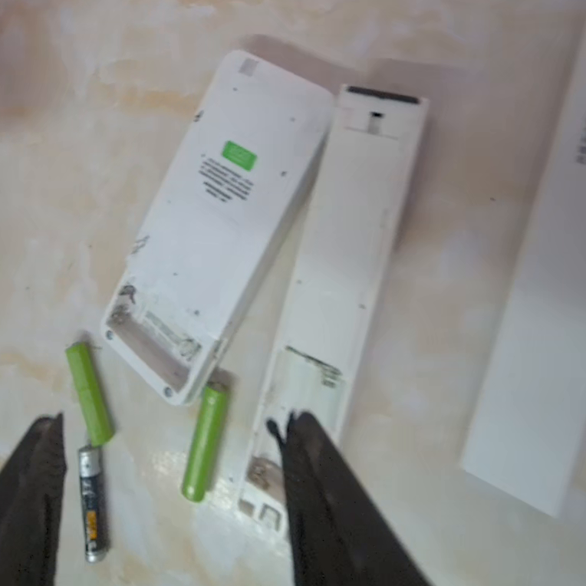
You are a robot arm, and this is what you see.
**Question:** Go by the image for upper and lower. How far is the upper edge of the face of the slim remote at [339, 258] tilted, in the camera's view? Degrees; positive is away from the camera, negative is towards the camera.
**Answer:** -1

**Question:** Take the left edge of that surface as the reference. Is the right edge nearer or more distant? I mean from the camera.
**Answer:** nearer

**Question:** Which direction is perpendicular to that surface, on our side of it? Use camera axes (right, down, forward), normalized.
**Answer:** (-0.30, 0.07, -0.95)

